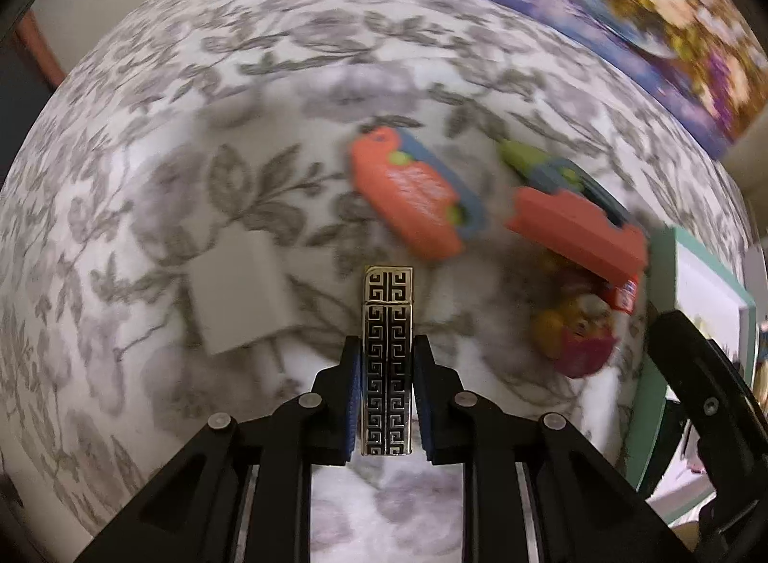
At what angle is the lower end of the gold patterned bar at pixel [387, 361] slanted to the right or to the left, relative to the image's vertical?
1° left
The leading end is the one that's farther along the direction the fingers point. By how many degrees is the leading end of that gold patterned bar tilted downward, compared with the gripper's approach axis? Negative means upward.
-62
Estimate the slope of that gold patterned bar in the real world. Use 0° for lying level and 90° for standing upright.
1°
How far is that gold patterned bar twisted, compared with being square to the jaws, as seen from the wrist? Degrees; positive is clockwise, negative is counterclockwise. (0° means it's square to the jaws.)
1
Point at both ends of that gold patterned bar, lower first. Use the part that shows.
[385, 455] and [388, 266]
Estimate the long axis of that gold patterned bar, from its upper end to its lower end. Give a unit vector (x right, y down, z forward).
[-0.01, 0.98, -0.18]
